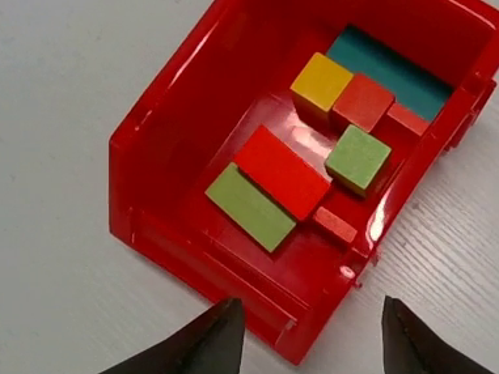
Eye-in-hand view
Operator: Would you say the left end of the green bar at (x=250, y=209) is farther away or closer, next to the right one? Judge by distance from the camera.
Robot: Farther away.
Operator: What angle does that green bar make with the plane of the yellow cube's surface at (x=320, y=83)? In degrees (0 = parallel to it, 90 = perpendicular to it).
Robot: 3°.
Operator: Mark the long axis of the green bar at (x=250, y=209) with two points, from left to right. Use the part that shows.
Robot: (x=215, y=179) and (x=285, y=239)
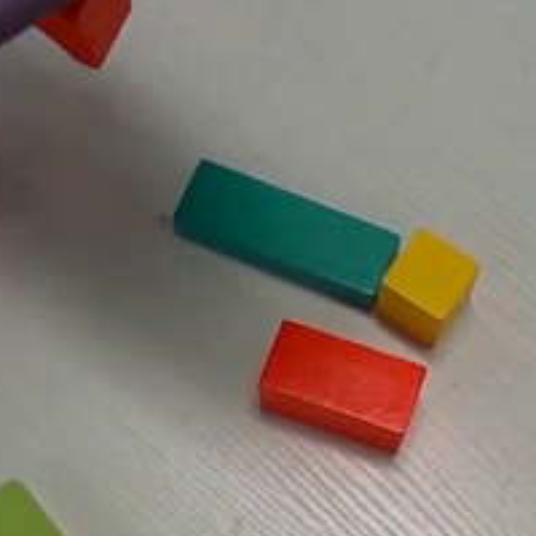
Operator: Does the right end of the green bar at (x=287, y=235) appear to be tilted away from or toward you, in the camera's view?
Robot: Toward.
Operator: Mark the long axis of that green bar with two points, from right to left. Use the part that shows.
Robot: (x=389, y=276) and (x=181, y=193)
